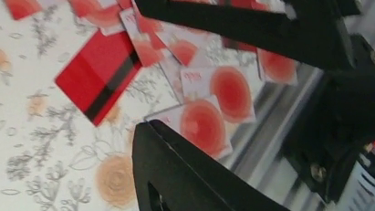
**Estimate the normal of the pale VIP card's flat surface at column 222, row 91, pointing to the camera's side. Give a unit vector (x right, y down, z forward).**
[0.68, -0.07, -0.73]

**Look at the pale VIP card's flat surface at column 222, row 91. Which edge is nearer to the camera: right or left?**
the left edge

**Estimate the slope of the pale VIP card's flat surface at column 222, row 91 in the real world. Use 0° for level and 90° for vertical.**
1 deg

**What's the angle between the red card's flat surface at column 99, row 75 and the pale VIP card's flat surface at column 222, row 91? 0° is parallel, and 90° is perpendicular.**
1 deg

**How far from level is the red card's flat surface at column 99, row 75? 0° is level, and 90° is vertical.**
0 deg

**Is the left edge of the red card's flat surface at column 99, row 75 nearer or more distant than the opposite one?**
nearer

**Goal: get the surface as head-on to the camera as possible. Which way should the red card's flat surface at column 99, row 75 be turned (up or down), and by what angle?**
turn it 8 deg down

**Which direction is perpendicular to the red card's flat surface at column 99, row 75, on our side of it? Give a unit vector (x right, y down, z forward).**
[0.68, -0.08, -0.73]

